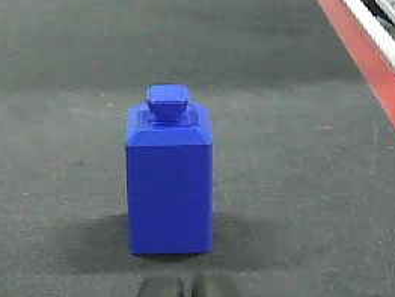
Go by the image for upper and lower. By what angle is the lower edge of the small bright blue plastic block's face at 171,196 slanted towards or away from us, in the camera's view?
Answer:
30 degrees away
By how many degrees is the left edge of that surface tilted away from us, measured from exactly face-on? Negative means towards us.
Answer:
0
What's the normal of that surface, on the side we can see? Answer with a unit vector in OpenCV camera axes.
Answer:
[0.04, 0.44, -0.90]
